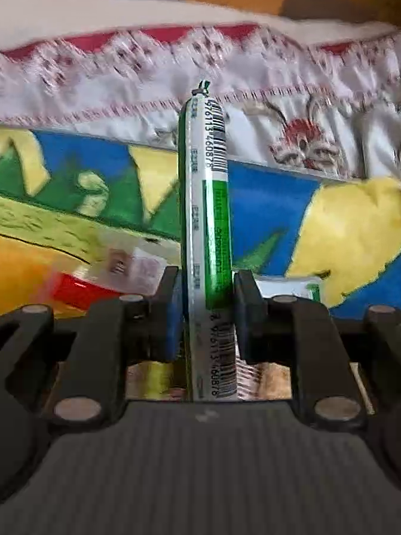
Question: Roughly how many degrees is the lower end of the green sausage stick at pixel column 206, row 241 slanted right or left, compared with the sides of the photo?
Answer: right by 3 degrees

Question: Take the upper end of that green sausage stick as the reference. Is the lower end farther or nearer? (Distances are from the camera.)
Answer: nearer

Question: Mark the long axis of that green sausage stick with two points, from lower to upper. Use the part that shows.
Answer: column 214, row 400 and column 199, row 81

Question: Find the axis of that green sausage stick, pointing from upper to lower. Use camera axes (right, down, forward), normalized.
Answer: [0.04, 0.99, -0.14]

